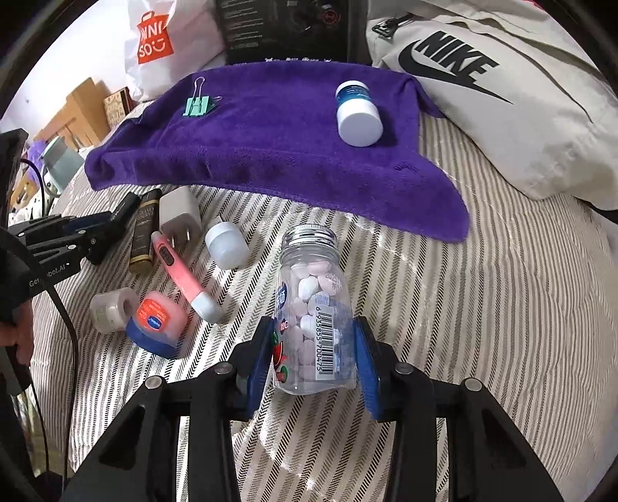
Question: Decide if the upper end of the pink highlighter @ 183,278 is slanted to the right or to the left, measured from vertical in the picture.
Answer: left

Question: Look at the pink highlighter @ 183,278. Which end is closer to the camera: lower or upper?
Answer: lower

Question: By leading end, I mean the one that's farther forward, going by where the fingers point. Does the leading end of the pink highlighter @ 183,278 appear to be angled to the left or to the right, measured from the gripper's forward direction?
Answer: left

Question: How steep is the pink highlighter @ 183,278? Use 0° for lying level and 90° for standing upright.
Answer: 1°

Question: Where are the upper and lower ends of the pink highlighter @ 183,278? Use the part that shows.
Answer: 152,232 and 217,321

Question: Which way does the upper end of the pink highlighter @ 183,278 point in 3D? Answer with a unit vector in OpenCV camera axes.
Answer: x=-0.74, y=-0.57, z=0.37

